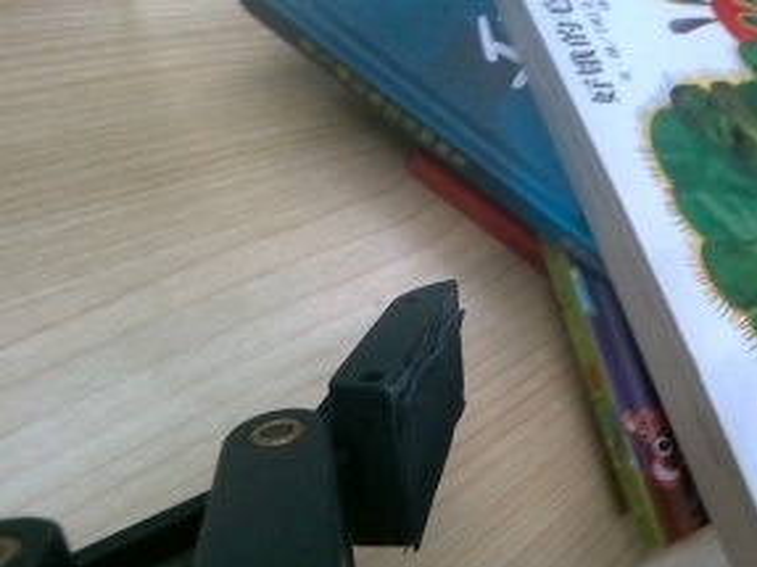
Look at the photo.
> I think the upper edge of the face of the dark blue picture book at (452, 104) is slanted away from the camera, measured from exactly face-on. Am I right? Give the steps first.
Normal (right, down, forward): (0.09, -0.34, -0.94)
Result: yep
